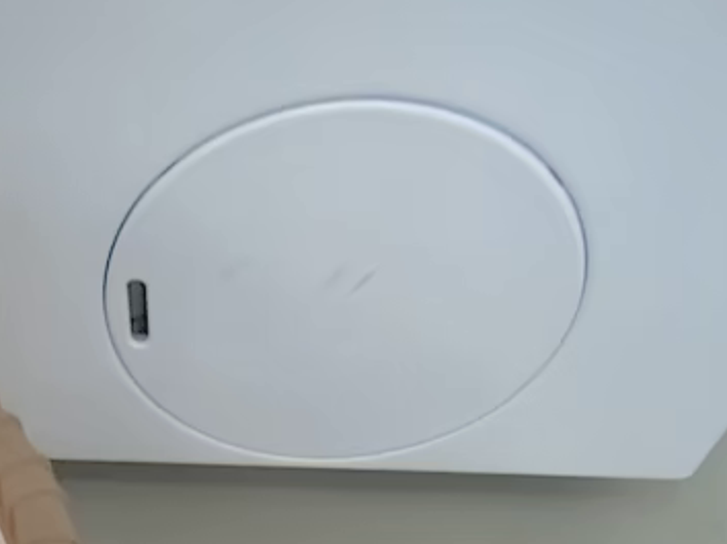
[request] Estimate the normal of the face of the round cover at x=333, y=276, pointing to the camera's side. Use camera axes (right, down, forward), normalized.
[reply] (0.03, 0.71, -0.70)
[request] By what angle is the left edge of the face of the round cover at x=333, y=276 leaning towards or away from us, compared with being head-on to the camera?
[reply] 1° towards
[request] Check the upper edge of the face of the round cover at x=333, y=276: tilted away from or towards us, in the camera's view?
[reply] Towards
